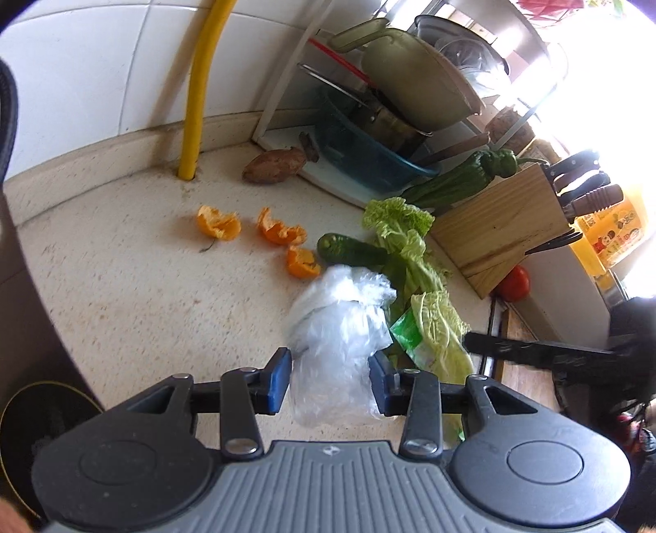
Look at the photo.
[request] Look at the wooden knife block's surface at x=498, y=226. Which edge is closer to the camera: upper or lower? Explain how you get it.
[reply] Normal (right, down, forward): (-0.61, 0.32, -0.72)
Result: the upper edge
